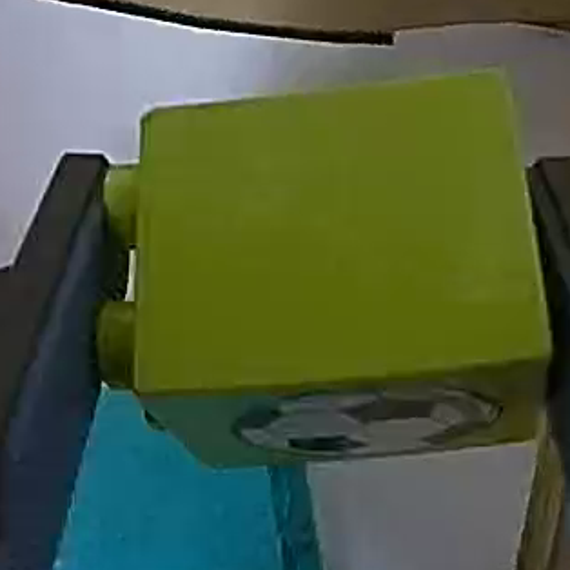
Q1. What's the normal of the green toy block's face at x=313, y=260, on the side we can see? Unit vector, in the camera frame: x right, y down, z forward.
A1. x=-0.16, y=-0.34, z=-0.93

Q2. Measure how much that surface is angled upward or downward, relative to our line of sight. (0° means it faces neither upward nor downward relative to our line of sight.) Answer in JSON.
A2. {"direction": "up", "degrees": 21}

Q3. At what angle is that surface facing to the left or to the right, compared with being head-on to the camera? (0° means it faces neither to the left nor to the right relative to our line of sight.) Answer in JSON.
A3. {"direction": "left", "degrees": 9}

